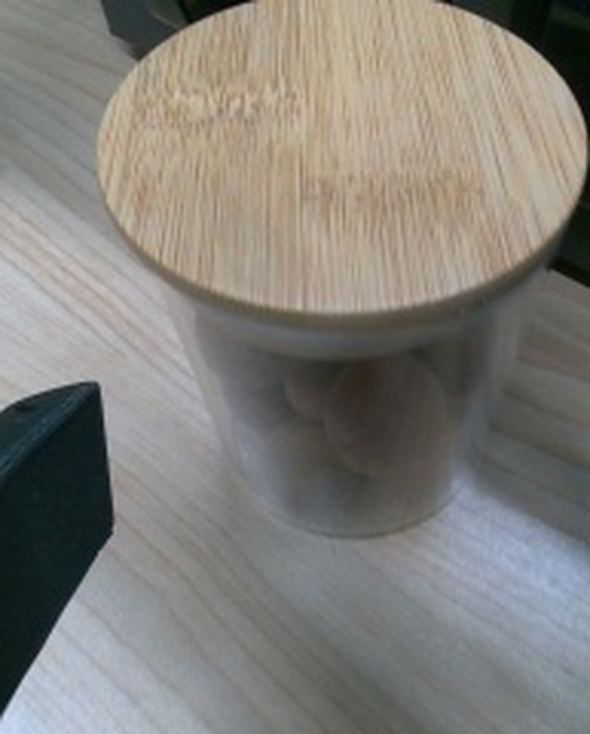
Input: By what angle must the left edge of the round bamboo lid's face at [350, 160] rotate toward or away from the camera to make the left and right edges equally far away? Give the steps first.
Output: Normal (right, down, forward): [-0.09, -0.54, -0.84]
Result: turn it 2 degrees toward the camera
